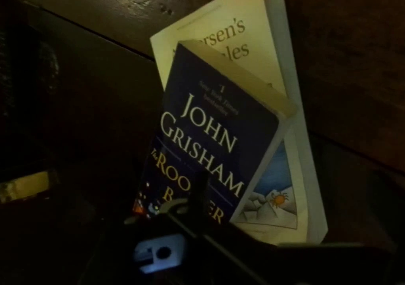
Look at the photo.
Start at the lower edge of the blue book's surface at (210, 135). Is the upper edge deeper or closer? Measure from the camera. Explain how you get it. Normal (right, down, forward): [-0.66, 0.22, -0.71]
Result: closer
